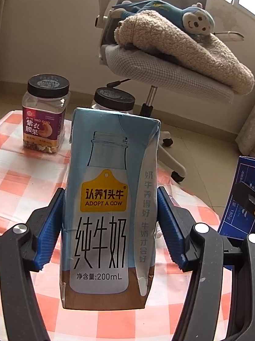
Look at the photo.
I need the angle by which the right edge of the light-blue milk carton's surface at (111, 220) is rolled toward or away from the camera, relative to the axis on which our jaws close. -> 13° away
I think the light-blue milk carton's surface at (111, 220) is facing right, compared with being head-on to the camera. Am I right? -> Yep
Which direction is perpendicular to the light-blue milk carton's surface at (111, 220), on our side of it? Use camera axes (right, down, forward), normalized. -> [0.31, -0.10, -0.94]
